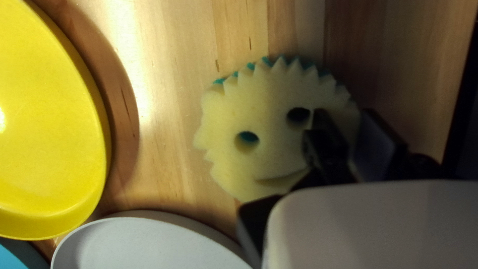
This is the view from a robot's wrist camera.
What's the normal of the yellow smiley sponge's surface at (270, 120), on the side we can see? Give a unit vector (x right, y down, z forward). (-0.11, 0.32, -0.94)
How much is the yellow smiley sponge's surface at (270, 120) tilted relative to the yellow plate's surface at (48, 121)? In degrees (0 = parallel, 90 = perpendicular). 7 degrees
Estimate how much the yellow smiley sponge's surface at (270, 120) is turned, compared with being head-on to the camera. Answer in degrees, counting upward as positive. -15
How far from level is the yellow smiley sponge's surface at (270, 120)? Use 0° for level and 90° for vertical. 6 degrees
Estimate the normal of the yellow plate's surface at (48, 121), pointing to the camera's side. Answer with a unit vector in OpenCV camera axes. (-0.16, 0.41, -0.90)
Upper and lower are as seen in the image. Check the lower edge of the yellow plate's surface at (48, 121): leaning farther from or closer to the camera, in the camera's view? farther from the camera
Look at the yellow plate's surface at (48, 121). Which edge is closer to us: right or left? the right edge
